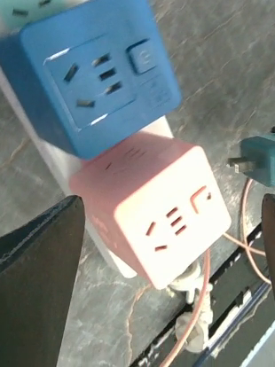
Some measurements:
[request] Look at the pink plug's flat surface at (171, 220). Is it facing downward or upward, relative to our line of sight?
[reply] downward
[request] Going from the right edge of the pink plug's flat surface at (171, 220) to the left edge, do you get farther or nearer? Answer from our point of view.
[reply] nearer
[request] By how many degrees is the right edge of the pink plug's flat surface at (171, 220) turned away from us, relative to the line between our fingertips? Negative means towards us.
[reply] 35
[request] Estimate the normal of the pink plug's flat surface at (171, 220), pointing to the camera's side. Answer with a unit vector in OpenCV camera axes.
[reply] [0.49, 0.24, -0.83]
